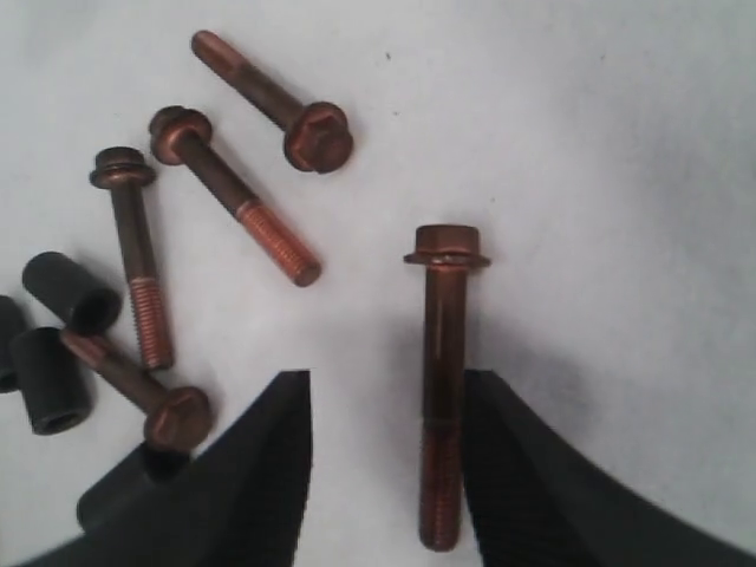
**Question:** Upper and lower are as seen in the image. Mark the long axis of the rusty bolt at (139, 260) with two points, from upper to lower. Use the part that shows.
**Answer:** (117, 147) and (159, 369)

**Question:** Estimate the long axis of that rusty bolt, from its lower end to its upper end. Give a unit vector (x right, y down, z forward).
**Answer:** [-0.26, -0.95, 0.15]

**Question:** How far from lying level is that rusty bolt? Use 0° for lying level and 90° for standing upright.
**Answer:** 3°.

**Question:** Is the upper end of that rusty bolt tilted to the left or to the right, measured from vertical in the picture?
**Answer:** To the left.

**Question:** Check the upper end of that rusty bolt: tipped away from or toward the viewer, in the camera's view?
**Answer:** Away from the viewer.

